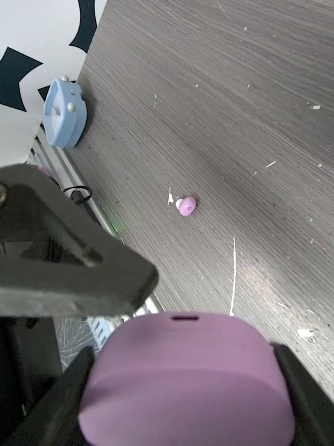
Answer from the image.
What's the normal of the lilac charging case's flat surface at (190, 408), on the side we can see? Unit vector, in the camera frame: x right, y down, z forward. (-0.07, 0.32, -0.95)
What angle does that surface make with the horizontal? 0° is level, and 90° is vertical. 44 degrees
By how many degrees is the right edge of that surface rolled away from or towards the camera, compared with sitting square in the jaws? 0 degrees
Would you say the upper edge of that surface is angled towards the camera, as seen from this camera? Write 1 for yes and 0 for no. 1
